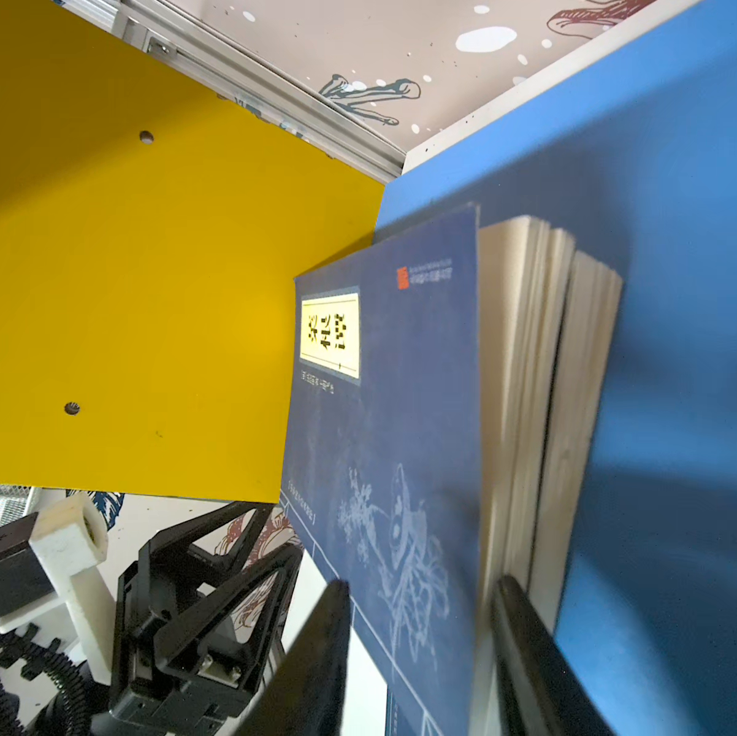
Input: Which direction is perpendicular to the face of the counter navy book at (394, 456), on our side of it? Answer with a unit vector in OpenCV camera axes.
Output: x=-0.93, y=-0.04, z=-0.38
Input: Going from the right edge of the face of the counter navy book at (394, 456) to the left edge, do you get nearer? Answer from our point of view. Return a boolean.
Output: false
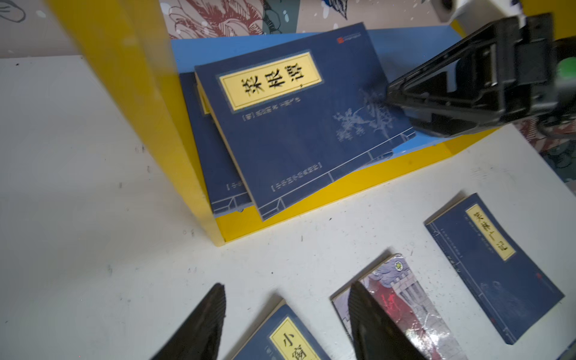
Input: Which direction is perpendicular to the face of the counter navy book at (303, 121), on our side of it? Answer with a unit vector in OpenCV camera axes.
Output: x=0.26, y=-0.23, z=-0.94
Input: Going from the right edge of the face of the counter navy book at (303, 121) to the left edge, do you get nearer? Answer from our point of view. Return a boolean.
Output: true
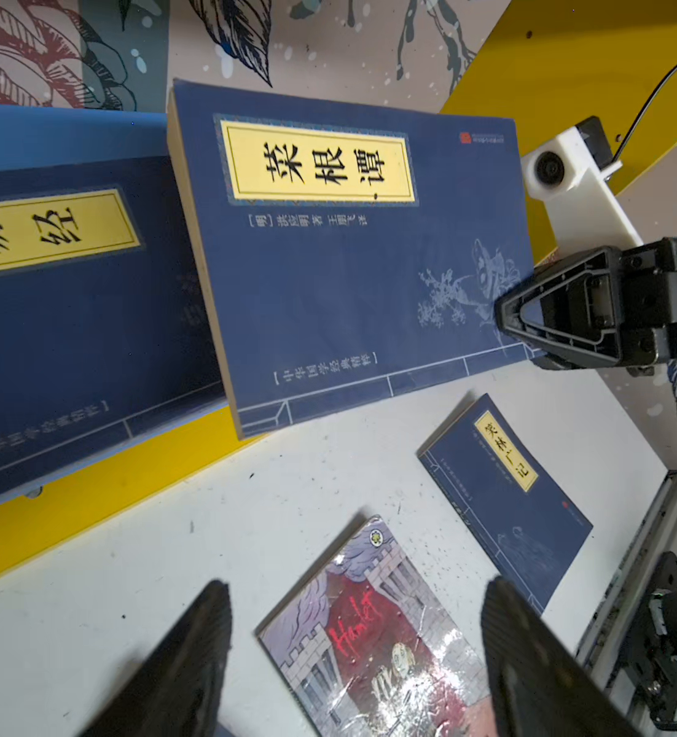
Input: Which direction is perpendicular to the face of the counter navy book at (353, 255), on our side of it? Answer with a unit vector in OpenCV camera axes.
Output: x=0.45, y=-0.11, z=-0.89
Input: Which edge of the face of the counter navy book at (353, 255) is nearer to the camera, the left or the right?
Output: left
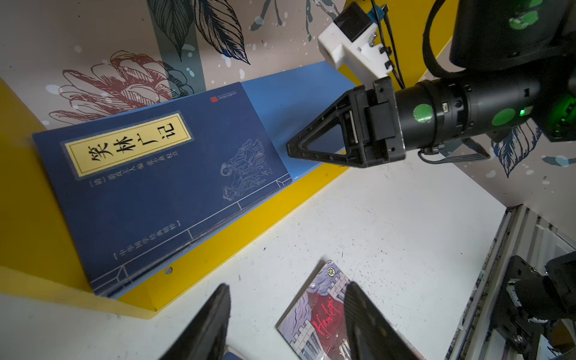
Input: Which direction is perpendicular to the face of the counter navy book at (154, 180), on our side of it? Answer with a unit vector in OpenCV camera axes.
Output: x=0.36, y=-0.37, z=-0.86
